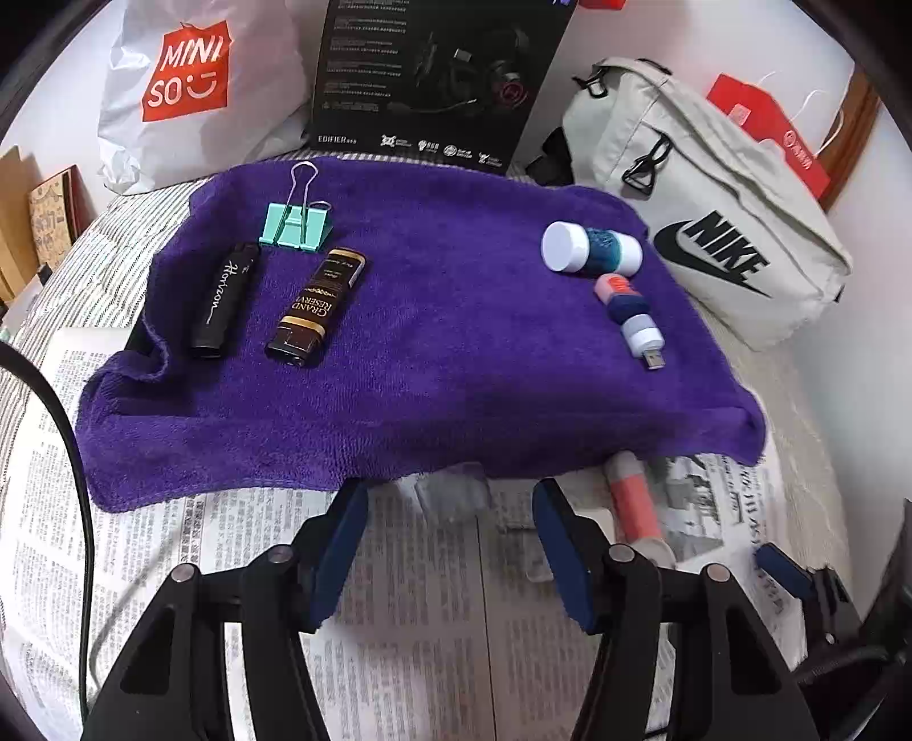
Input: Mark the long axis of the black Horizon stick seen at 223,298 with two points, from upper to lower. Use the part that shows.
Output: 250,240 and 201,358
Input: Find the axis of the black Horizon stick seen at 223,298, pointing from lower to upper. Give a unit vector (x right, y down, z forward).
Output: x=-0.09, y=-0.83, z=0.54
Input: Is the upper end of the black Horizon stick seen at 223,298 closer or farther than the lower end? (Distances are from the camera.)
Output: farther
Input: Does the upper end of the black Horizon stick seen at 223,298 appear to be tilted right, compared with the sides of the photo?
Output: yep
